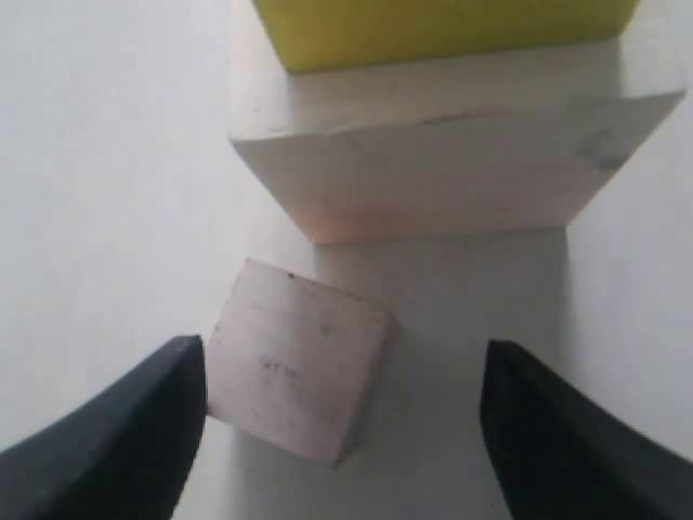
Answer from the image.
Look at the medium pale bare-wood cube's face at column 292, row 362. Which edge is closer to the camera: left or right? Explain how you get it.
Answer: Normal (right, down, forward): (-0.13, -0.22, -0.97)
Result: the right edge
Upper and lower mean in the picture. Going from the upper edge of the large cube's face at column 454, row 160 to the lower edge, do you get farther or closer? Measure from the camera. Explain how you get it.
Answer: Normal (right, down, forward): (0.04, 0.97, -0.23)
Result: farther
